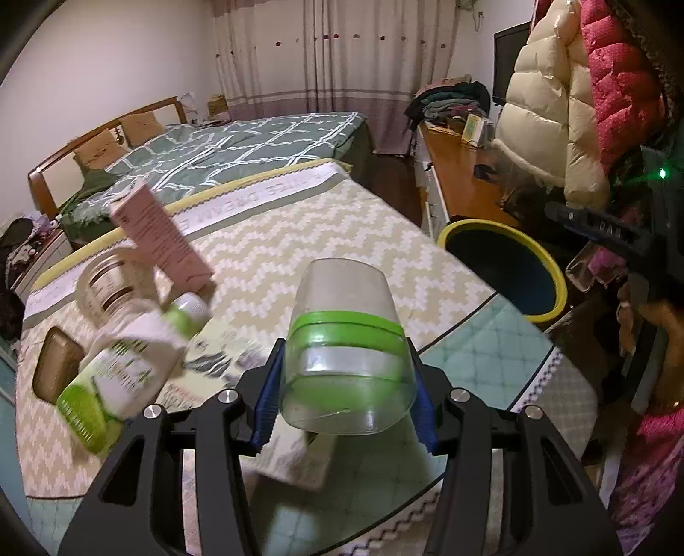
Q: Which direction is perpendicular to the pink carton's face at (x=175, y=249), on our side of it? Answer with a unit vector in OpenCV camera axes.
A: (0.77, 0.45, -0.46)
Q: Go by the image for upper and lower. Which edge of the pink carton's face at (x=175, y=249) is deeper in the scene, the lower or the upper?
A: lower
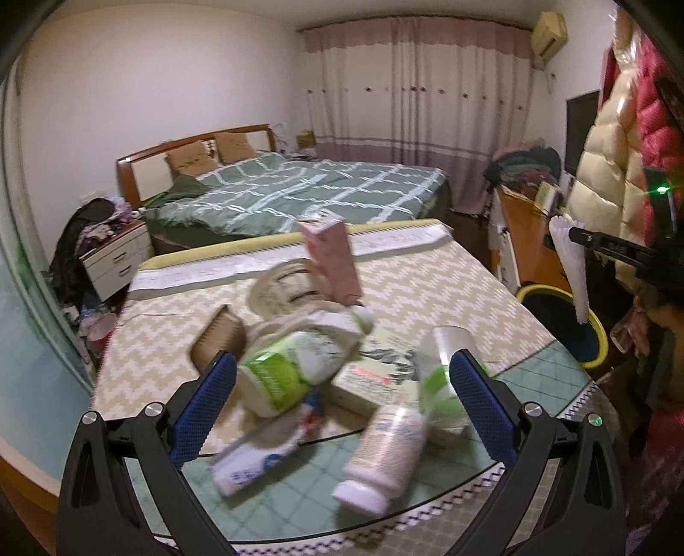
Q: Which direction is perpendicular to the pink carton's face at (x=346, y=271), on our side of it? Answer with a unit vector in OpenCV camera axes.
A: (0.54, 0.47, -0.70)
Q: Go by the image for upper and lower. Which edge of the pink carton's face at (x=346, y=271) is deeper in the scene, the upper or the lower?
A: lower
